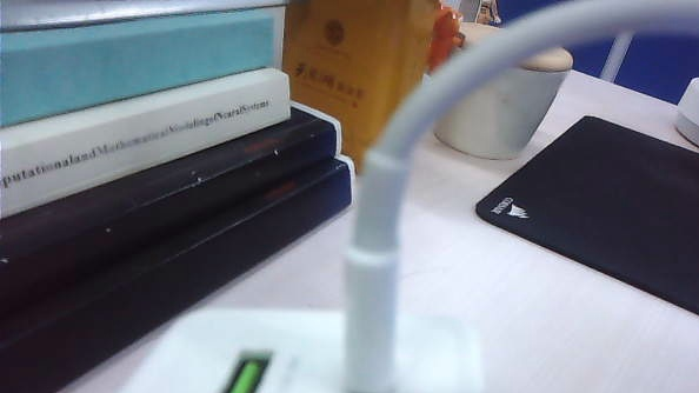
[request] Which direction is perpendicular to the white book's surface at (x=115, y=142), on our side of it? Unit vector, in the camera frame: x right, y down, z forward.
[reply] x=0.84, y=0.21, z=-0.50
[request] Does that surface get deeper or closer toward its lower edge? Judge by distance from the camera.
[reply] Deeper.
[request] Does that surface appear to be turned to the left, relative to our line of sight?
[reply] Nope.
